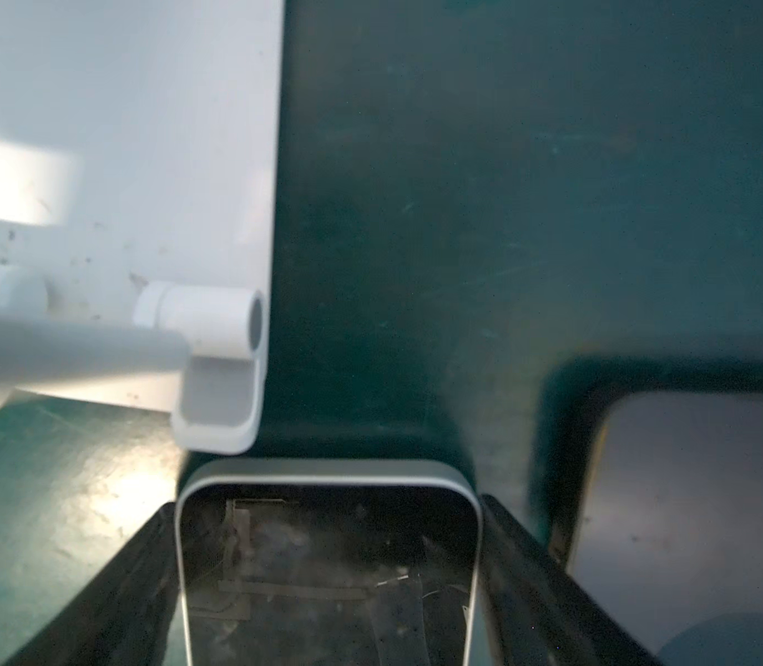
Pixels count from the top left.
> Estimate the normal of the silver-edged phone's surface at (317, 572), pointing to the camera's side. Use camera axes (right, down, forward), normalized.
x=0.17, y=0.26, z=-0.95
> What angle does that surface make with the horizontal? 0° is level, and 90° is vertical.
1 degree.
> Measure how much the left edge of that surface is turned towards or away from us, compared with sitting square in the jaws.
0 degrees.
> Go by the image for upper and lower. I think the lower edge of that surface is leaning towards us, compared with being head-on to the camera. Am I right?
No.
